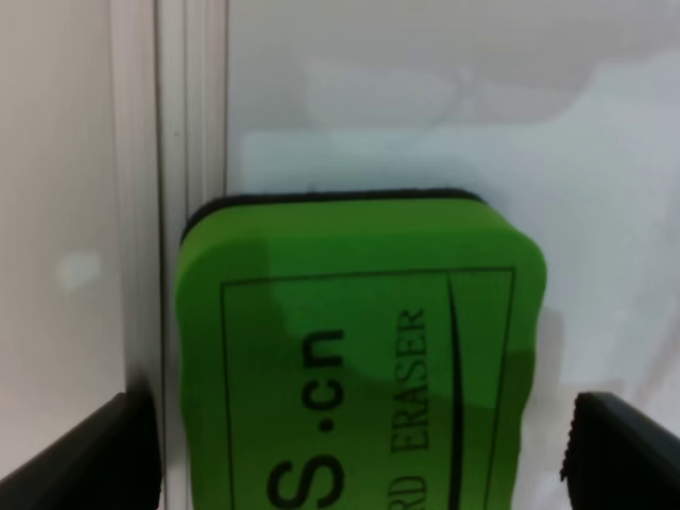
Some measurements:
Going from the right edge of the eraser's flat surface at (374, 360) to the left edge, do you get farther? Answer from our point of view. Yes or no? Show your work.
Normal (right, down, forward): x=0.15, y=0.38, z=-0.91
Result: No
